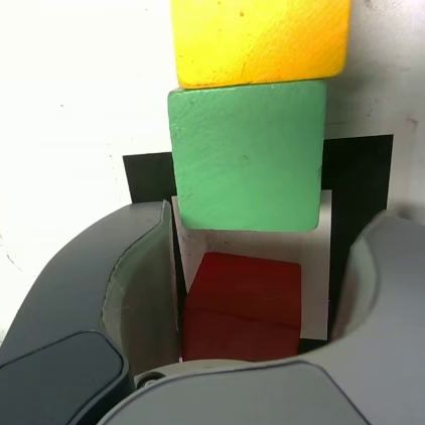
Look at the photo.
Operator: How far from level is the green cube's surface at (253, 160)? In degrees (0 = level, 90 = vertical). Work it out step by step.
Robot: Normal (right, down, forward): x=-0.19, y=0.39, z=-0.90
Up: x=-0.19, y=0.40, z=-0.90
Result: 1 deg
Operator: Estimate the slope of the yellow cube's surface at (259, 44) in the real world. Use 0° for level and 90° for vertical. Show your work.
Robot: Normal (right, down, forward): x=-0.19, y=0.41, z=-0.89
Up: x=-0.19, y=0.40, z=-0.90
Result: 1 deg
